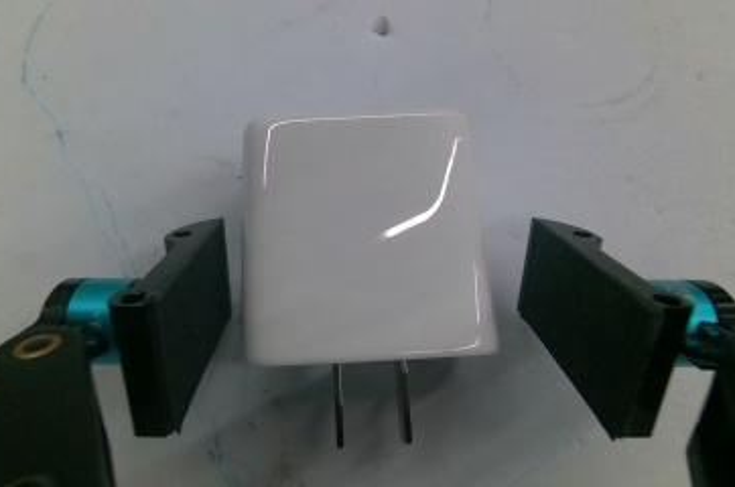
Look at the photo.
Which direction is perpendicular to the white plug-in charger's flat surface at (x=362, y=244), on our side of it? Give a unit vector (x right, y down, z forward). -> (0.05, -0.24, -0.97)
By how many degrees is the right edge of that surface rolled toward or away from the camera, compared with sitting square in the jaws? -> toward by 1 deg
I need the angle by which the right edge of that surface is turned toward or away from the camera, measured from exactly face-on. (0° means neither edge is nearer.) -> away by 2 deg
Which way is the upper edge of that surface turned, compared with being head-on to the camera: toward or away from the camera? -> away
